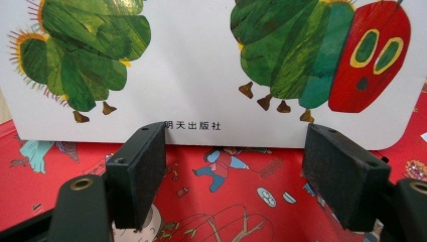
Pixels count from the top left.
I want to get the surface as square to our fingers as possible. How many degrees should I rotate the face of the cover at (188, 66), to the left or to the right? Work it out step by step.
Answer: Normal (right, down, forward): x=-0.01, y=0.27, z=-0.96
Fingers: x=-0.01, y=-0.29, z=0.96
Result: Turn it right by 1°
